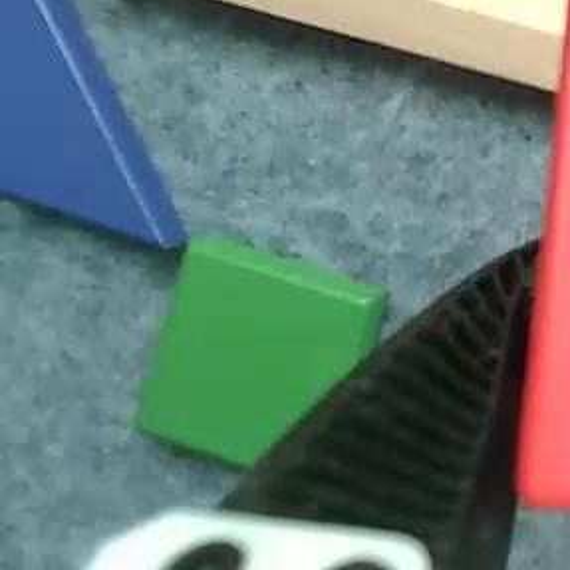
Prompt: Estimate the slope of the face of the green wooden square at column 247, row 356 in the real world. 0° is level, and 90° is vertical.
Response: 2°

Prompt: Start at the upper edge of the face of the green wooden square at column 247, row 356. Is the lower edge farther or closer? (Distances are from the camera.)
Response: Farther

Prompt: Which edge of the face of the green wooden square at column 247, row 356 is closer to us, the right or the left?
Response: The right edge

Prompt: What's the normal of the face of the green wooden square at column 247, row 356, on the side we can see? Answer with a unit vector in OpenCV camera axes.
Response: x=-0.38, y=0.17, z=-0.91

